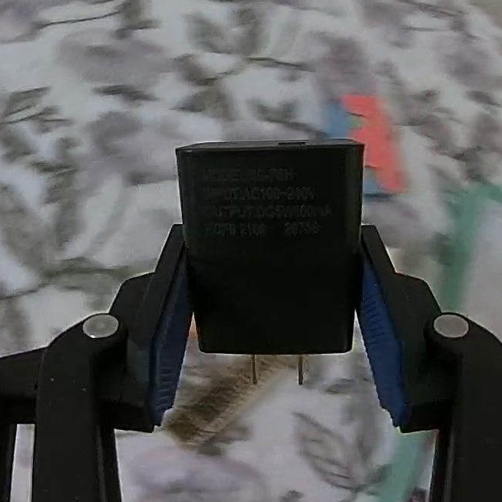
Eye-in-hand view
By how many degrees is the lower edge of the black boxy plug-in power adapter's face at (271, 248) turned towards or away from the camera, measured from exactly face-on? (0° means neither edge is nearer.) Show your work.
Normal (right, down, forward): x=-0.04, y=0.35, z=-0.94
Result: 20° away
